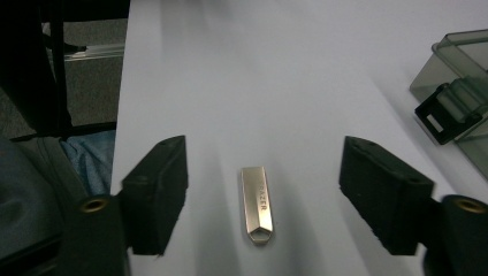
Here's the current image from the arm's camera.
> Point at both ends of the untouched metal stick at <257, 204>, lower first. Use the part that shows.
<261, 245> and <253, 166>
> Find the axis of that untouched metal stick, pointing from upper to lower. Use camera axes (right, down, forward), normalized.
(0.07, 0.82, -0.57)
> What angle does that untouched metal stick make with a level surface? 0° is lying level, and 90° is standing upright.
1°
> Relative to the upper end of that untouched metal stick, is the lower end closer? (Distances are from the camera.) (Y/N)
Y
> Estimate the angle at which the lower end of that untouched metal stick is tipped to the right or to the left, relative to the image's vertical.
right by 6°
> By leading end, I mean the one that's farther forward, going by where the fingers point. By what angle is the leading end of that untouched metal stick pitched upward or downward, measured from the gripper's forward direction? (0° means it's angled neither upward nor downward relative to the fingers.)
up by 37°
